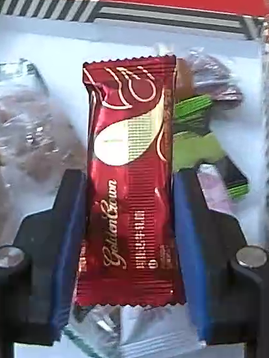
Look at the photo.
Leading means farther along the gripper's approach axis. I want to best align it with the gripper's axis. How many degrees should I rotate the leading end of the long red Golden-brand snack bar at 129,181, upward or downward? Turn it 47° downward.
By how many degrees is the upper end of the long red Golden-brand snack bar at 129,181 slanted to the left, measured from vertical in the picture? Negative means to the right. -2
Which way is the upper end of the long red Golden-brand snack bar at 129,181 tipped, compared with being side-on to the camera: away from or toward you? Away from me.
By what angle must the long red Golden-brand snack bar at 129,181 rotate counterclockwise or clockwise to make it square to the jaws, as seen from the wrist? Turn it 2° counterclockwise.
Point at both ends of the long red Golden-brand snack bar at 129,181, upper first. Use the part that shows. 133,55 and 126,306
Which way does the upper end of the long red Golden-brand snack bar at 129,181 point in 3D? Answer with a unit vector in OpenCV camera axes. (0.02, -0.97, 0.23)
